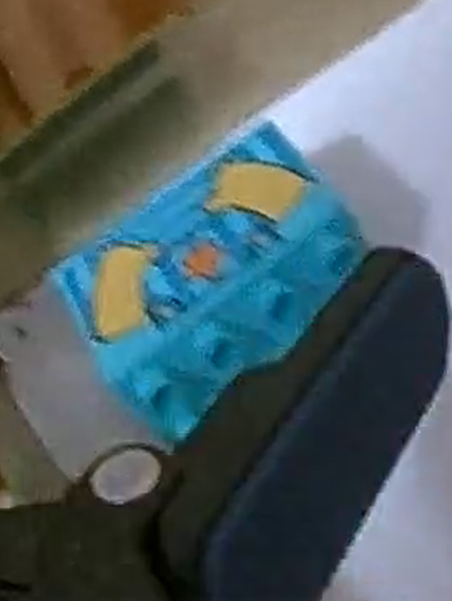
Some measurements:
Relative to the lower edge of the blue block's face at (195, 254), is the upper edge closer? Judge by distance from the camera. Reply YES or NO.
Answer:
NO
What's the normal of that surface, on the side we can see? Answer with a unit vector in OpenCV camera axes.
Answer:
[-0.41, -0.57, -0.71]
